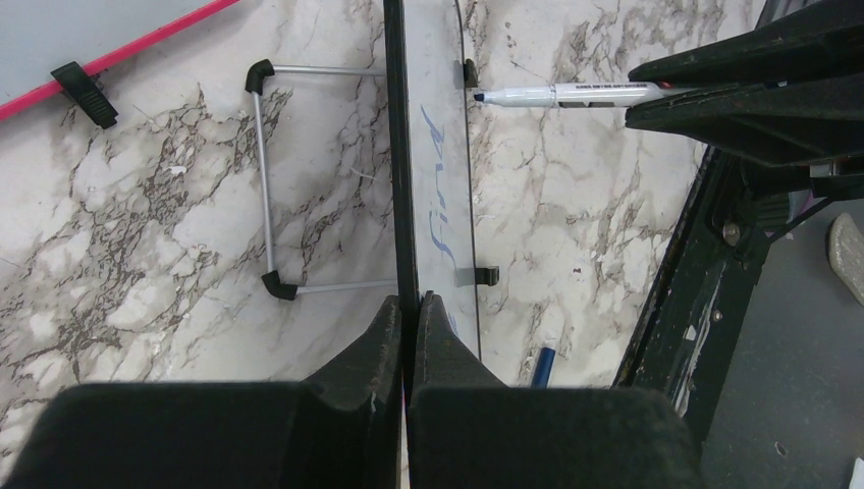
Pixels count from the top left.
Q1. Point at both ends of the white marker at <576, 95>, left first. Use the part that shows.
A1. <474, 98> and <692, 93>

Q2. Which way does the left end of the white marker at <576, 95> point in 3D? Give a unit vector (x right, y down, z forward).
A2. (-1.00, 0.03, 0.00)

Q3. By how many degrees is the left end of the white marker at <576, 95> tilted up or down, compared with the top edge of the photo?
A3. 1° down

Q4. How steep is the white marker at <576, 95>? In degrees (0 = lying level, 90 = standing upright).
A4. 25°

